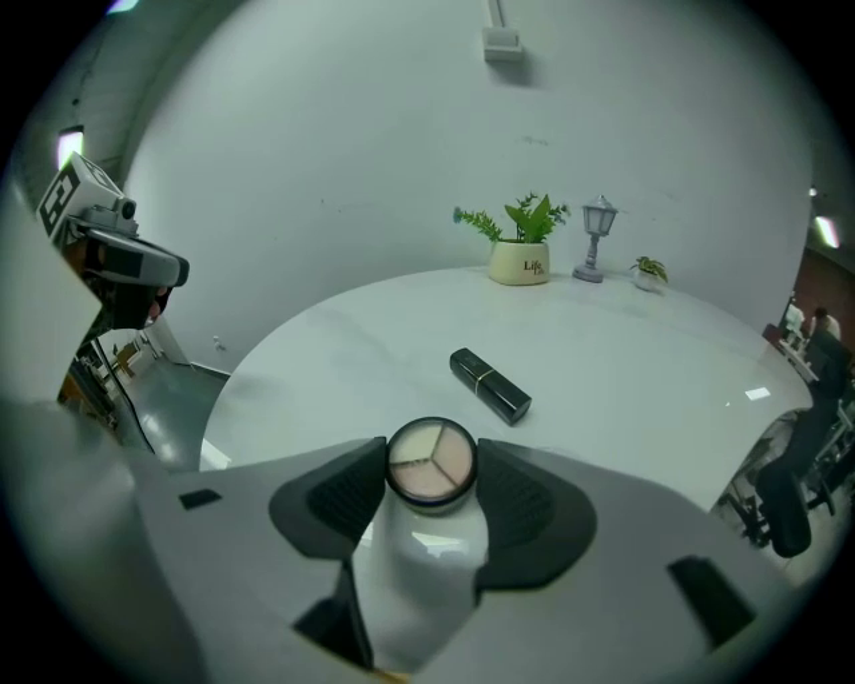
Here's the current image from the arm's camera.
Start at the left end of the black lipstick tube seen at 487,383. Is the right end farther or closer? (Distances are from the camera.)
closer
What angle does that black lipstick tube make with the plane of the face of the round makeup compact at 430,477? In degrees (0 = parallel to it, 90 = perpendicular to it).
23 degrees
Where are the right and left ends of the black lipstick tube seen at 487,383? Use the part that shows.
523,414 and 452,354
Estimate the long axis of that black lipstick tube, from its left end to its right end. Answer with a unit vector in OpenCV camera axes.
x=0.52, y=0.47, z=-0.71
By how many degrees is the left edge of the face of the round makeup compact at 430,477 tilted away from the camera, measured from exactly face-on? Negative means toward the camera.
3
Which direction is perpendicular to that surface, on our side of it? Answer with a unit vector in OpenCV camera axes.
x=-0.06, y=-0.45, z=-0.89
